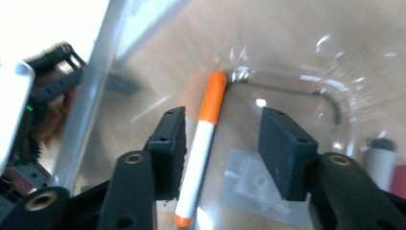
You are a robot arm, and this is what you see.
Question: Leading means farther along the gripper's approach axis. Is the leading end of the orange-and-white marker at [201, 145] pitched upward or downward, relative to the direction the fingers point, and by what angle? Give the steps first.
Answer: Ends: upper [219, 71]; lower [181, 227]
Axis, lower to upper (right, down, forward): (0.24, -0.97, 0.09)
Fingers: (-0.01, -0.31, 0.95)
Result: 67 deg upward.

